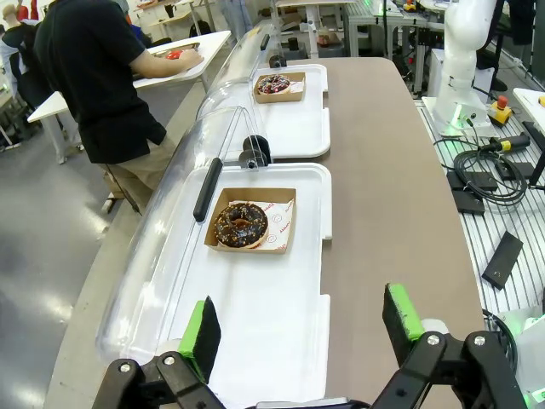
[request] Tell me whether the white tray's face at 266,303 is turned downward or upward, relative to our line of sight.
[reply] Upward
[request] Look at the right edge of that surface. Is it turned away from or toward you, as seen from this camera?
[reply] Toward me
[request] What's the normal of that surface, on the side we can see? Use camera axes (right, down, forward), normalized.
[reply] [-0.17, -0.66, -0.73]
